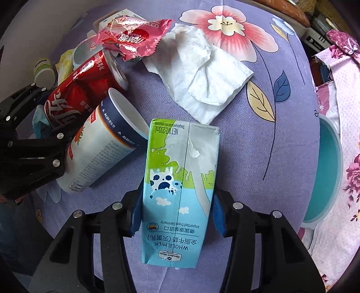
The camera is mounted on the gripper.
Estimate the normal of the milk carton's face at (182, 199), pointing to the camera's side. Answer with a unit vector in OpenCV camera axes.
(0.02, -0.09, -1.00)
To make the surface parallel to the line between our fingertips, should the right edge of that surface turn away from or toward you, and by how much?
0 degrees
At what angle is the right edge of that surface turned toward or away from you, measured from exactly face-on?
away from me by 2 degrees
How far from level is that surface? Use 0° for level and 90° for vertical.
6 degrees
